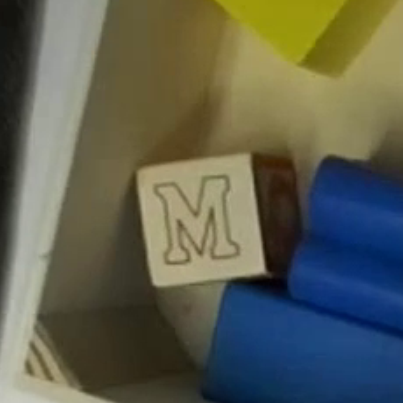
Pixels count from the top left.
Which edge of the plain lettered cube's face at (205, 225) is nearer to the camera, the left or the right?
The right edge
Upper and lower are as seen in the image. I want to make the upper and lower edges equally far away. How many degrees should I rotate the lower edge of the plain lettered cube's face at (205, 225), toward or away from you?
Turn it away from me by 1°
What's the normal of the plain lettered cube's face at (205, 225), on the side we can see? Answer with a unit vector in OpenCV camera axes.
x=-0.40, y=-0.03, z=-0.92
